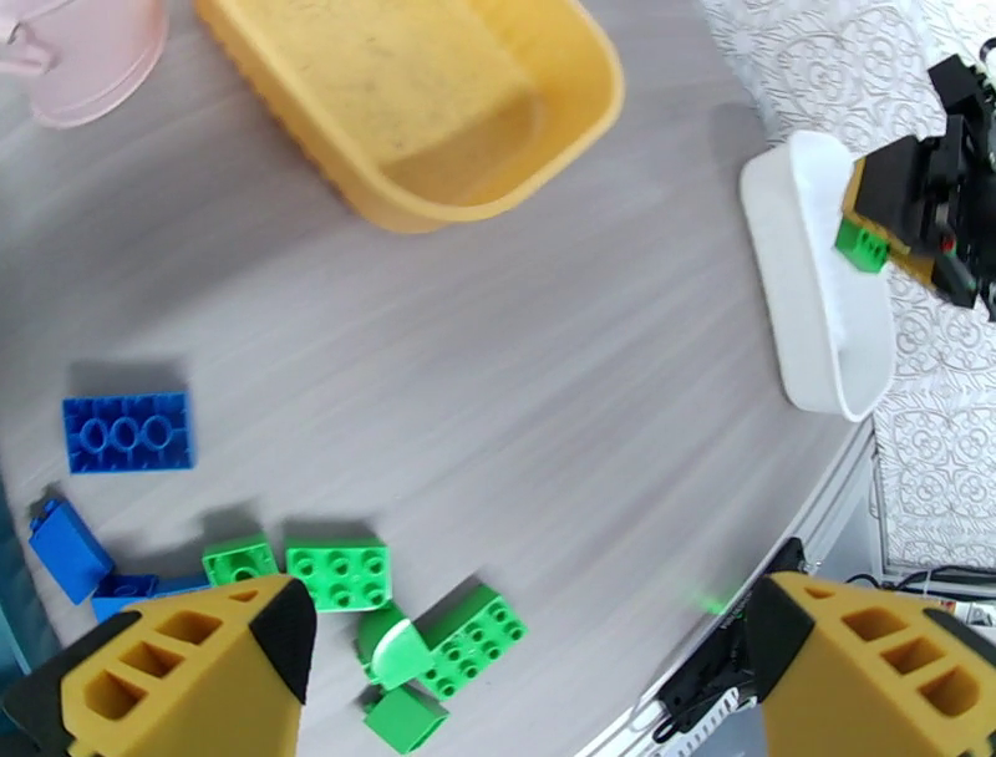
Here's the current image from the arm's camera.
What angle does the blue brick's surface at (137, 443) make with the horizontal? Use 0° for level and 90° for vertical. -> 2 deg
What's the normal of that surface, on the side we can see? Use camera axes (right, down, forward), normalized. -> (0.50, -0.05, -0.87)
